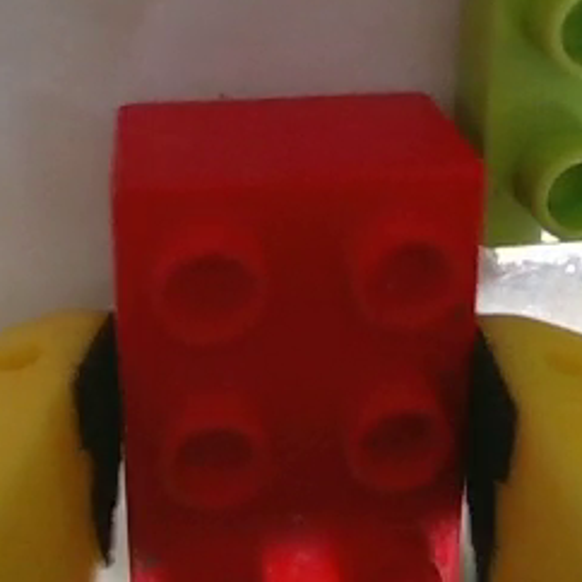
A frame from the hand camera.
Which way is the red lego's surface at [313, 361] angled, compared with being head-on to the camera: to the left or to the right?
Right

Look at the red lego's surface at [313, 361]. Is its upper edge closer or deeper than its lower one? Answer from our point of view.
Closer

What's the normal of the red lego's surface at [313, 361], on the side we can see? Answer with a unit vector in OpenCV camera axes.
(0.10, 0.52, -0.85)

